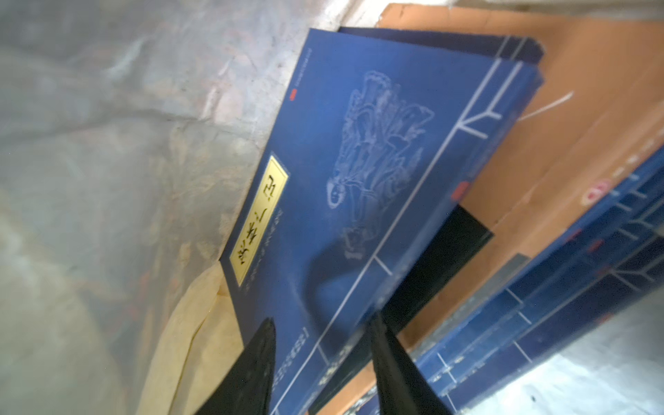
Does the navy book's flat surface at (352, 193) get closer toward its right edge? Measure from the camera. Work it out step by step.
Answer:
Normal (right, down, forward): (-0.70, -0.12, -0.70)
Result: Yep
